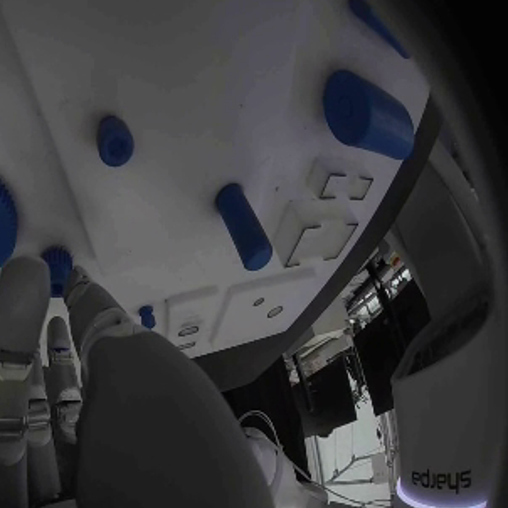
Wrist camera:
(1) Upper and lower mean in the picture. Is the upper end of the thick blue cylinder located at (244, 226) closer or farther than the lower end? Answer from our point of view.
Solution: Farther
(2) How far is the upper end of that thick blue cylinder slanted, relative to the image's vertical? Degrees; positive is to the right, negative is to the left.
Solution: -26
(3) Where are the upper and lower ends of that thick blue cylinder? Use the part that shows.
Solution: (223, 186) and (262, 267)
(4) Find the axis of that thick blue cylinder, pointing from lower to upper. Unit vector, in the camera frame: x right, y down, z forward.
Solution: [-0.42, -0.79, 0.44]
